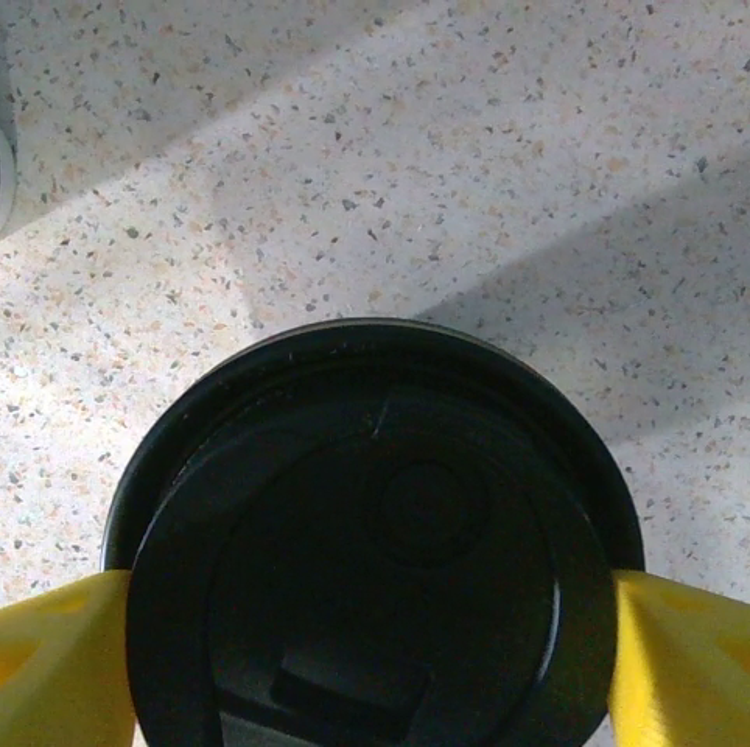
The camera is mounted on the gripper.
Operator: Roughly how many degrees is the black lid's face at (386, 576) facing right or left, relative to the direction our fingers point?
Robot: 1° right
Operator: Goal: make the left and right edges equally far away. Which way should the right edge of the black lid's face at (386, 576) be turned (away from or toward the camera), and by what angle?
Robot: Turn it 3° toward the camera
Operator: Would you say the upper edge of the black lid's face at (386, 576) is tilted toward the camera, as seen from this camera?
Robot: Yep
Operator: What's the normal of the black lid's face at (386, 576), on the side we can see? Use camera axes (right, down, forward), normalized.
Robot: (0.03, 0.11, -0.99)
